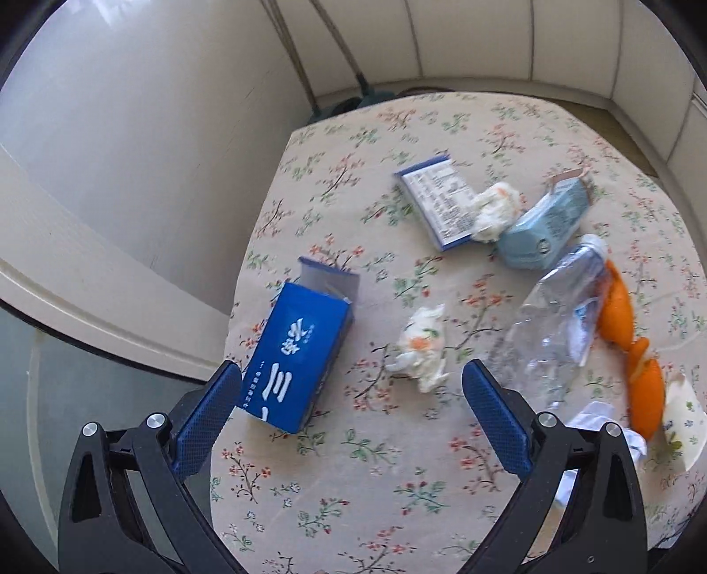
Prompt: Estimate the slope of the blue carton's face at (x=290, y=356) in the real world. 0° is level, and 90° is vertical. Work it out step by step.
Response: Normal (right, down, forward): x=-0.17, y=-0.33, z=-0.93
Up: x=-0.26, y=-0.40, z=-0.88
Result: 7°

